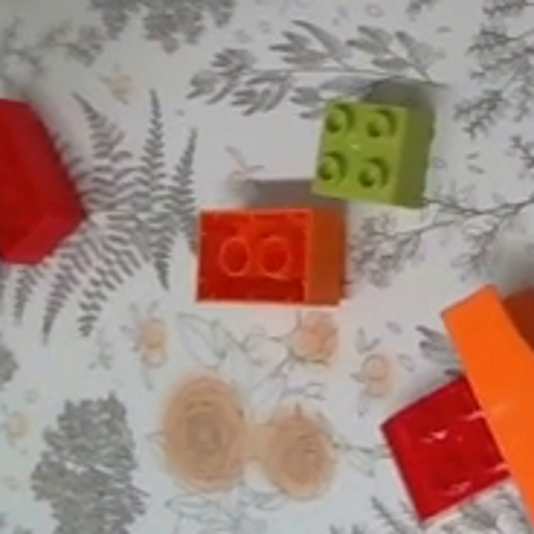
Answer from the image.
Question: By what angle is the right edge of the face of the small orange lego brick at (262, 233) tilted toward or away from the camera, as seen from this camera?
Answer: Toward by 32°.

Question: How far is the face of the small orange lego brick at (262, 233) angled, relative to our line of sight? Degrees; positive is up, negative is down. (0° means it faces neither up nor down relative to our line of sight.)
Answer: 2

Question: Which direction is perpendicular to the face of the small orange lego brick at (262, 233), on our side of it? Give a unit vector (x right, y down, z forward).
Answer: [-0.53, 0.00, -0.85]

